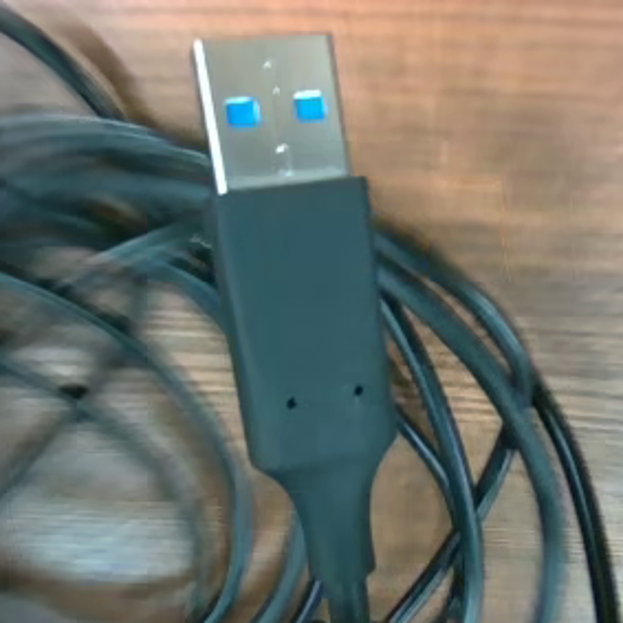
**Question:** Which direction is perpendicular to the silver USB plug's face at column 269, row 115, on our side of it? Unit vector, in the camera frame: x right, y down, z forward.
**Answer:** (-0.02, 0.07, -1.00)

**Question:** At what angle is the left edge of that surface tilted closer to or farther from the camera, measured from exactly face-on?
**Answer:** 5° farther from the camera

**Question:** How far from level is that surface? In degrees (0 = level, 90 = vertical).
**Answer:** 10°

